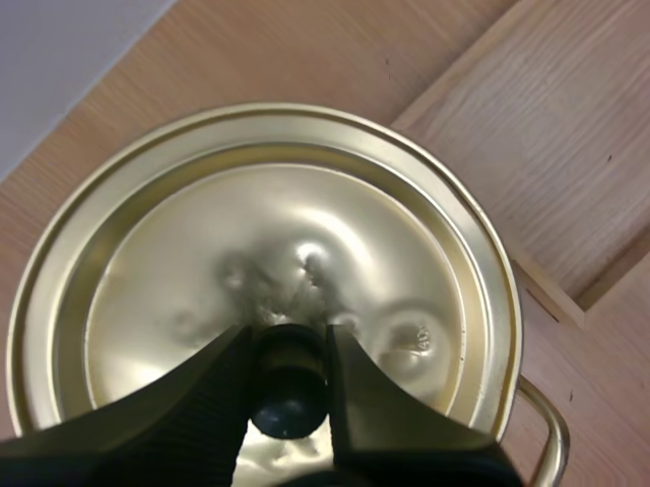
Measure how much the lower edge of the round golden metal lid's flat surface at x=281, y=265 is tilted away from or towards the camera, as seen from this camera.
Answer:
13 deg away from the camera
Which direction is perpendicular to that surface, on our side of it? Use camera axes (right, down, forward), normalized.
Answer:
x=0.03, y=0.16, z=-0.99
